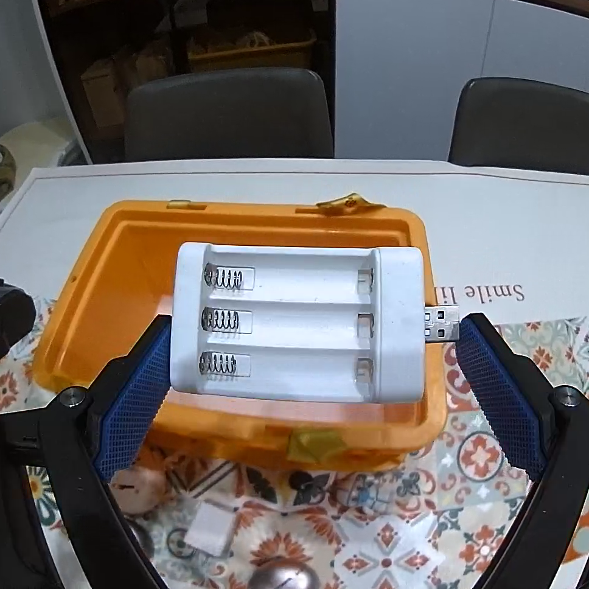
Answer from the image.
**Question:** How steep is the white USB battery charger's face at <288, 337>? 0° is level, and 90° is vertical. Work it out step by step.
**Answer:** Normal (right, down, forward): (-0.05, -0.17, -0.98)
Up: (-0.07, -0.54, -0.84)
Result: 23 deg.

